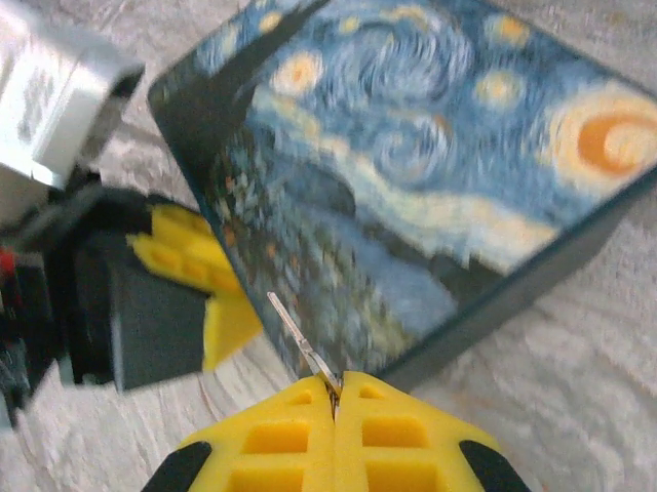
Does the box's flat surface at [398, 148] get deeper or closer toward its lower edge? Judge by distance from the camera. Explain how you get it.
Normal (right, down, forward): [-0.35, -0.34, -0.87]
Result: closer
